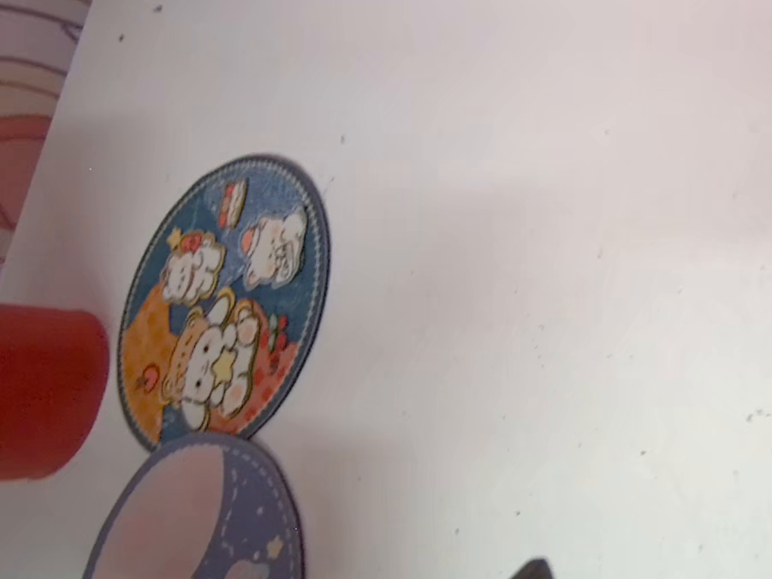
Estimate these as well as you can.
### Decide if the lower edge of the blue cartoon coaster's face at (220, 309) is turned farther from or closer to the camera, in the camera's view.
Closer to the camera.

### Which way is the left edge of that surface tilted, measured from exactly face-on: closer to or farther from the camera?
Farther from the camera.

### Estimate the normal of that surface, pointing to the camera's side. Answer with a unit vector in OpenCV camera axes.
x=-0.76, y=-0.20, z=-0.62

